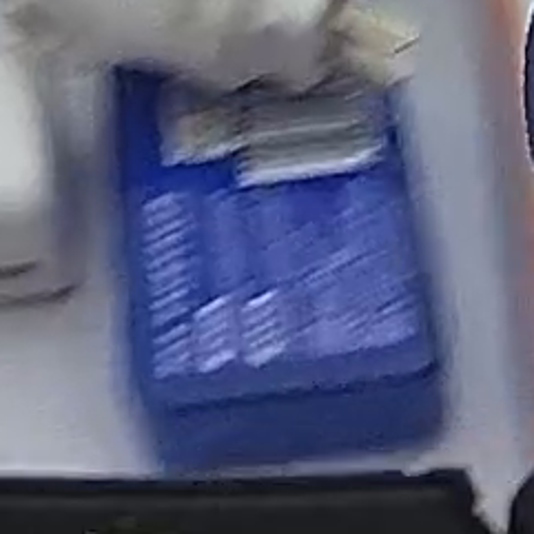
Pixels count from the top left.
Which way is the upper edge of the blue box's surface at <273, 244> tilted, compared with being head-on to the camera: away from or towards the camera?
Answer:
away
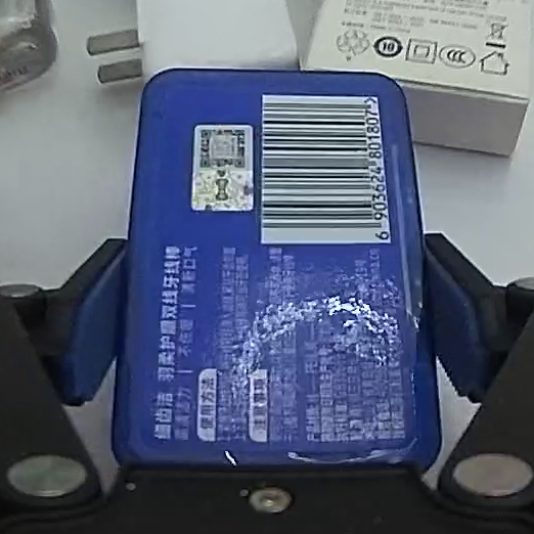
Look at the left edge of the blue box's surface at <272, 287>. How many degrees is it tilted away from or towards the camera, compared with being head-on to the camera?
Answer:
3° towards
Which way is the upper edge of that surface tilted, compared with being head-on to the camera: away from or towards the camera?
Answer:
away
